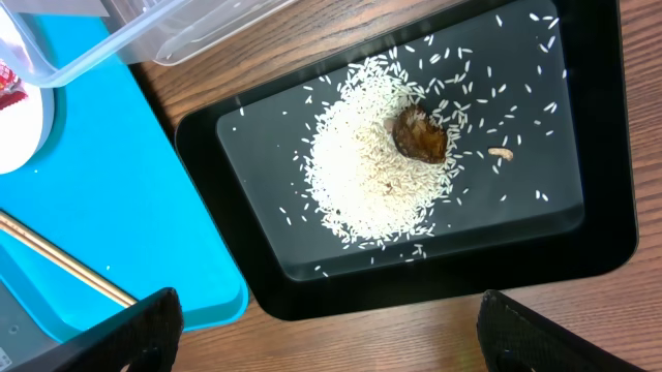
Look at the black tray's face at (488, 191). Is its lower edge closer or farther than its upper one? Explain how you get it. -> Normal (right, down, forward): x=-0.19, y=0.39, z=-0.90
Result: farther
